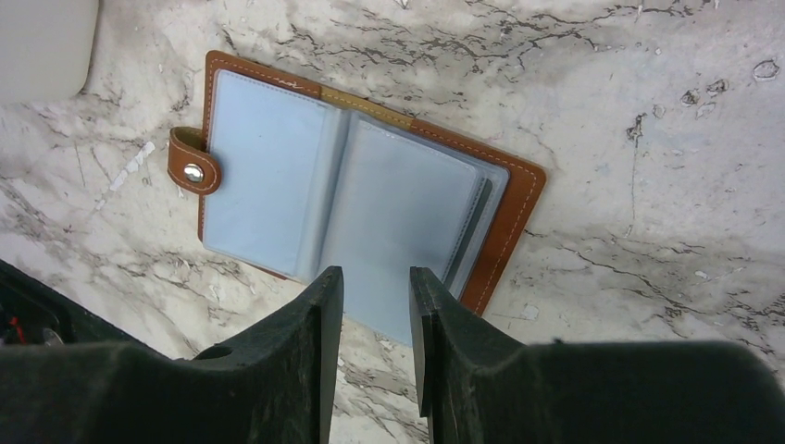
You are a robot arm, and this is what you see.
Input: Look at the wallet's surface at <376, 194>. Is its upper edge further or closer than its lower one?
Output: closer
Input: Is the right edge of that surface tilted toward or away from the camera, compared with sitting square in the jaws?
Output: toward the camera
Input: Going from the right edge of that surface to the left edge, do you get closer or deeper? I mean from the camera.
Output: deeper
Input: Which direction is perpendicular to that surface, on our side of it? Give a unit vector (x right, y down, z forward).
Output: x=-0.40, y=0.33, z=-0.86
